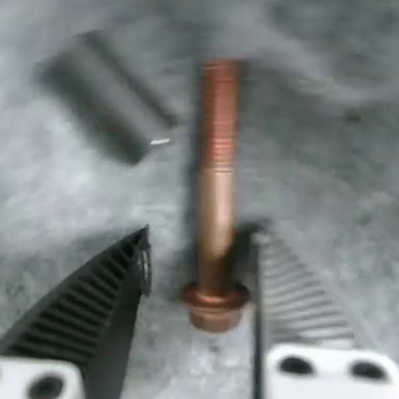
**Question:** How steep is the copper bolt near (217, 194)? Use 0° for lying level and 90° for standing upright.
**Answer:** 5 degrees

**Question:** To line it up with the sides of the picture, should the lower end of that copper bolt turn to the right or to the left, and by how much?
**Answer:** Turn it 2 degrees right

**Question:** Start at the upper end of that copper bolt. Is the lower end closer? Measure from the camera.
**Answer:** No

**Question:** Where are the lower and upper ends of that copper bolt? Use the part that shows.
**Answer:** (211, 332) and (223, 60)

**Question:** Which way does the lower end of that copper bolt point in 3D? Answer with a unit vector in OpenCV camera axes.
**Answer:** x=-0.04, y=0.98, z=0.21

